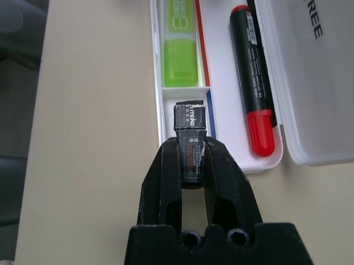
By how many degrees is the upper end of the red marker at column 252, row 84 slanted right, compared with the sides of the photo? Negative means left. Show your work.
Ends: upper column 239, row 6; lower column 264, row 156
Result: -9
